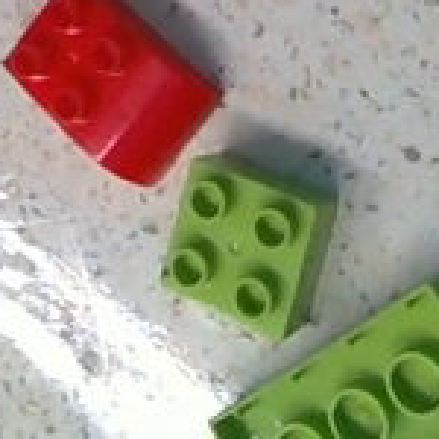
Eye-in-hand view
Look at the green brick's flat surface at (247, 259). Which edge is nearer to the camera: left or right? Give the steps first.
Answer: Normal (right, down, forward): [-0.32, 0.10, -0.94]
Result: right
